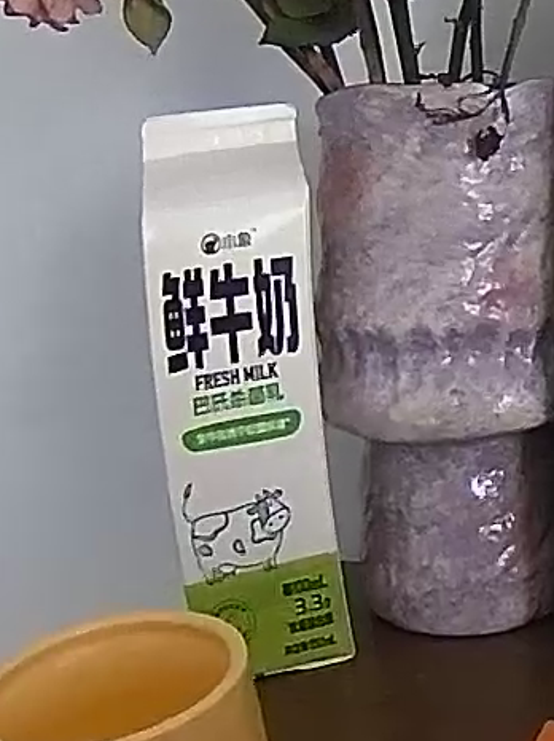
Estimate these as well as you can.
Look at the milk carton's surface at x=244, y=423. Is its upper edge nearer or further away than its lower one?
nearer
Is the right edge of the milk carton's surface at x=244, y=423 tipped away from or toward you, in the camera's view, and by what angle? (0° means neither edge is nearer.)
away by 6 degrees
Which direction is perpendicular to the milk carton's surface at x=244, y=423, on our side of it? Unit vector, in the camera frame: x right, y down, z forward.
[0.12, 0.15, -0.98]
